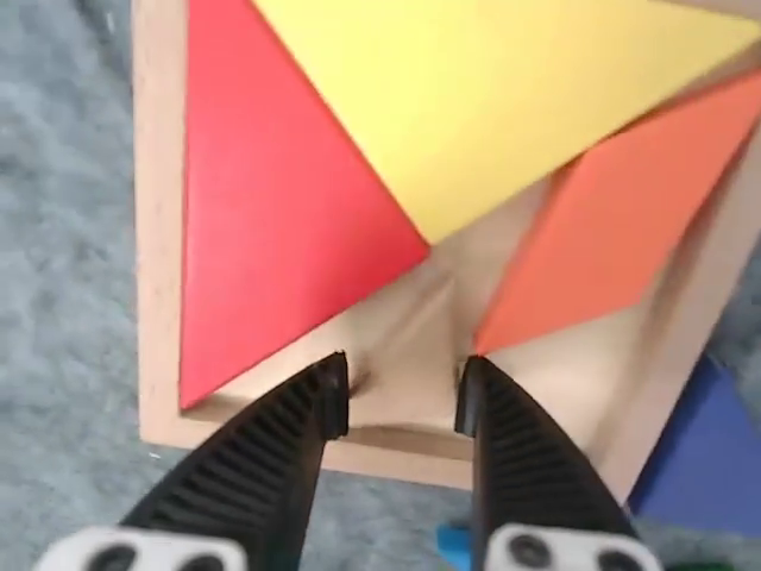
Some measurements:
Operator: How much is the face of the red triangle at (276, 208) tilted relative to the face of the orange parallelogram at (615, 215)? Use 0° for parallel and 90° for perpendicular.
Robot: 3°
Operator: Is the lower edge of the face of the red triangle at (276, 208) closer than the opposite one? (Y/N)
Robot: N
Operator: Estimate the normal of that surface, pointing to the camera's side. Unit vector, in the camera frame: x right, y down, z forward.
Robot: [-0.05, 0.44, -0.90]
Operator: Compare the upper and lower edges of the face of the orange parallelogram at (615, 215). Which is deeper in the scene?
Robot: Lower
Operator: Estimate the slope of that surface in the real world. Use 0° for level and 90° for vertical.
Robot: 4°
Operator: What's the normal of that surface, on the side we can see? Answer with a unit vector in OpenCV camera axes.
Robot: [-0.02, 0.47, -0.88]
